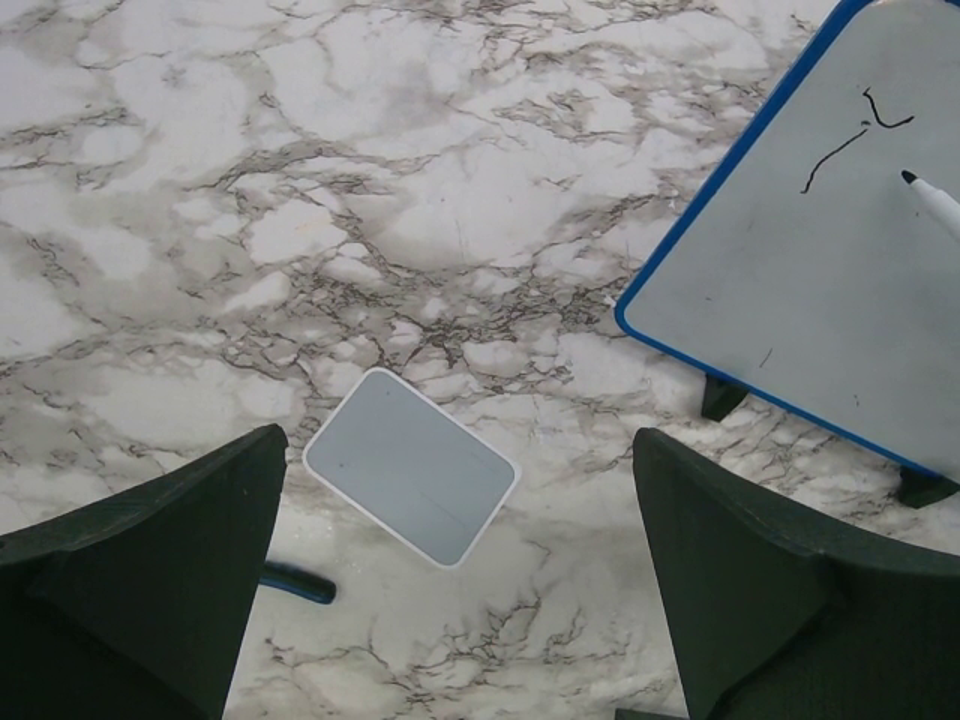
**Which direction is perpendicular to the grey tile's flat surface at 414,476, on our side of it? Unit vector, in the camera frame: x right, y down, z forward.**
[0.12, -0.24, -0.96]

